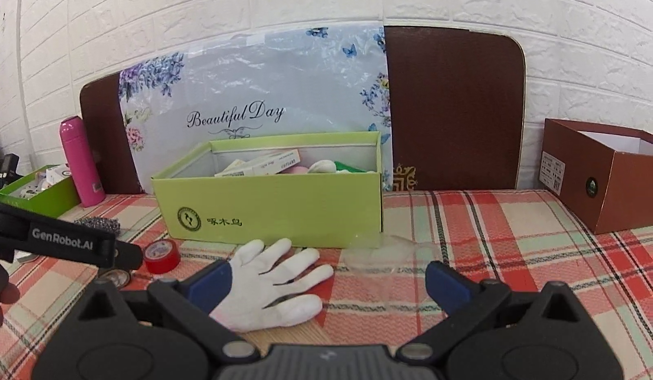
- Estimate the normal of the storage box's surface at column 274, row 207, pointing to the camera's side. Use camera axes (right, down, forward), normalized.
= x=-0.16, y=0.45, z=-0.88
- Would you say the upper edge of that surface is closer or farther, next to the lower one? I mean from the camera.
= Closer.
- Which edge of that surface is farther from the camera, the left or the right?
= The left edge.
